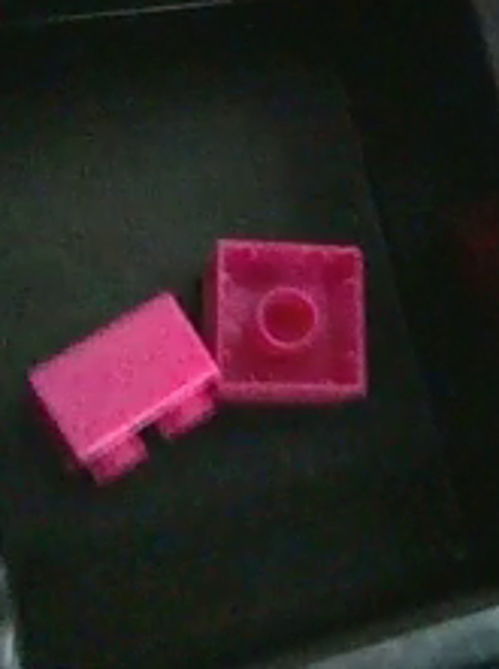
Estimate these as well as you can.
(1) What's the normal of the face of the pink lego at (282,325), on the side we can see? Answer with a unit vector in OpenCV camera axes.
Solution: (0.08, -0.20, -0.98)
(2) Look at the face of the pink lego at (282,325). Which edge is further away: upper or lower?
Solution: upper
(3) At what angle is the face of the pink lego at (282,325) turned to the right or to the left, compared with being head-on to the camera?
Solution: 6° right
